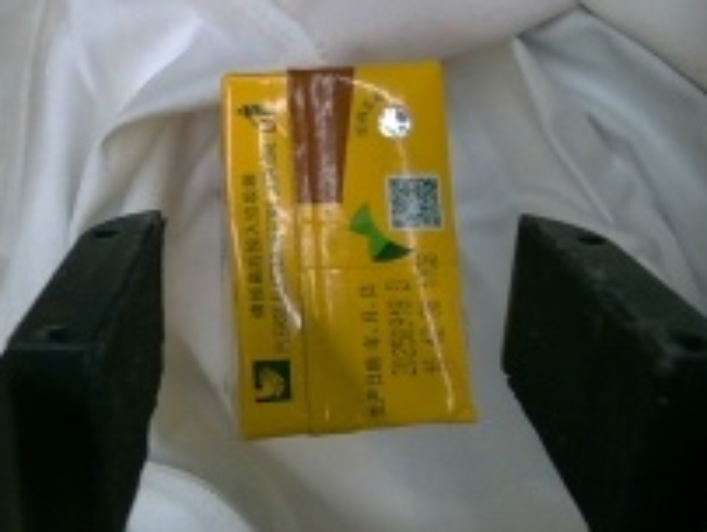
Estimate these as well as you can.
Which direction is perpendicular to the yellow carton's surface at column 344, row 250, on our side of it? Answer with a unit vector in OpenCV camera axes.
(0.15, -0.06, -0.99)
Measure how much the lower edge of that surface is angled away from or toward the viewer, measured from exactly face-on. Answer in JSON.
{"direction": "toward", "degrees": 4}
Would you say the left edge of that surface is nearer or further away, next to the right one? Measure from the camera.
Nearer
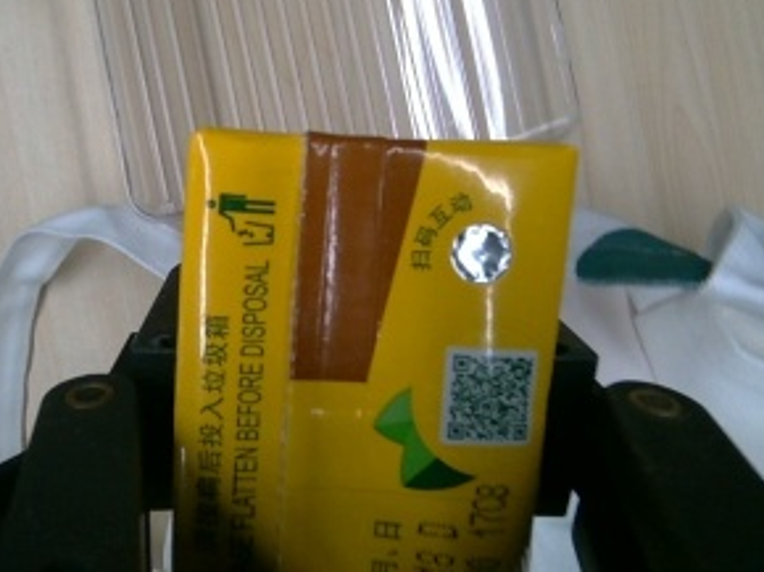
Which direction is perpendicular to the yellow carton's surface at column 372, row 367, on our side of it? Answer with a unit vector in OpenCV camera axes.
(0.16, 0.16, -0.97)
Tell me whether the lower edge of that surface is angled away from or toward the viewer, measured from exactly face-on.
Away
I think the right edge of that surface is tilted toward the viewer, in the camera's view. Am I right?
Nope
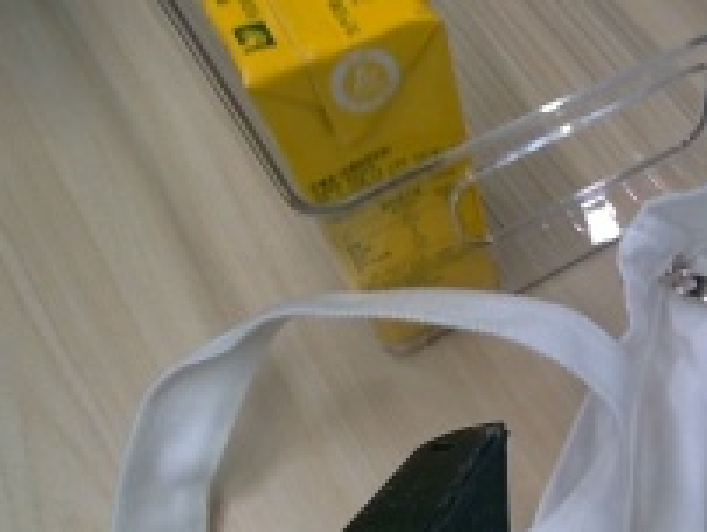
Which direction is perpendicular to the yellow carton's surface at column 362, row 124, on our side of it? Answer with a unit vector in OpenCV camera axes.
(0.28, 0.71, -0.64)
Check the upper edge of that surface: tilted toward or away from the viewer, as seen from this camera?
Toward
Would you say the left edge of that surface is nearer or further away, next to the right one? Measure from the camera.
Nearer
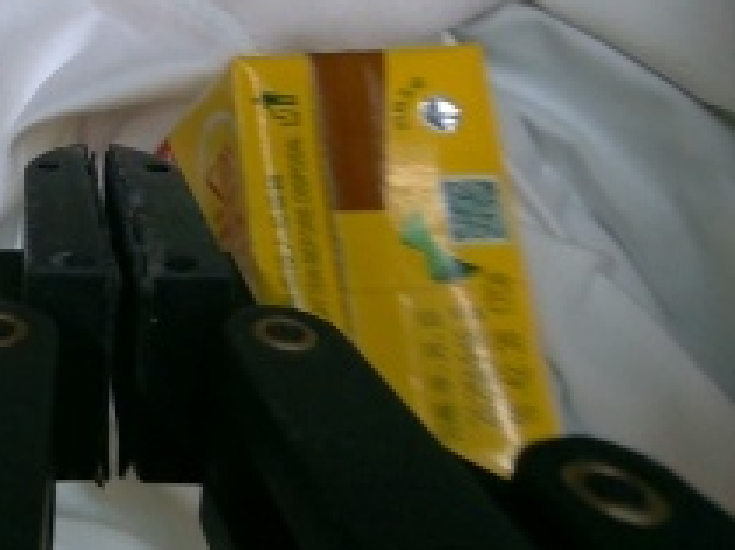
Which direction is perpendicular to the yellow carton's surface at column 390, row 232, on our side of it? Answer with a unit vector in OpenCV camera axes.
(0.41, -0.09, -0.91)
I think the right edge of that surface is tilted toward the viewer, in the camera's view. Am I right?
Nope
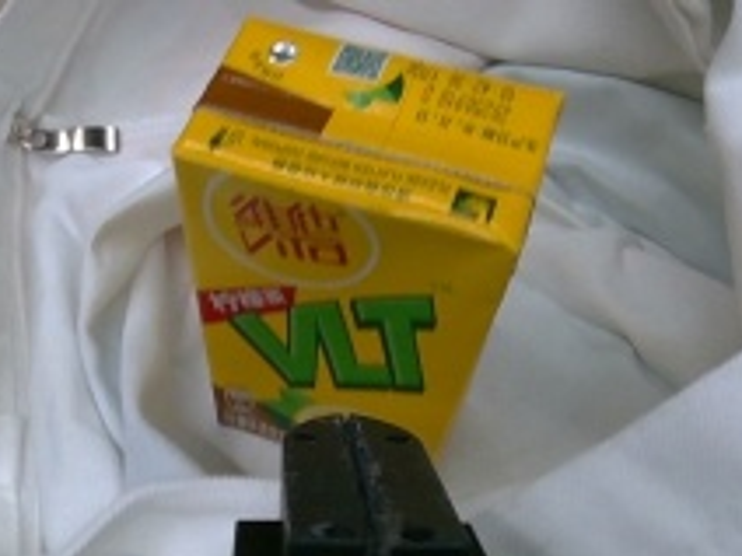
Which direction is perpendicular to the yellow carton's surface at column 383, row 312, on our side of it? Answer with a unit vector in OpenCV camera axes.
(-0.28, 0.73, -0.62)
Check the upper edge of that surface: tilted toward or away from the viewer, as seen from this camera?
Toward
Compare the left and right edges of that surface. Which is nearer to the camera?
Right
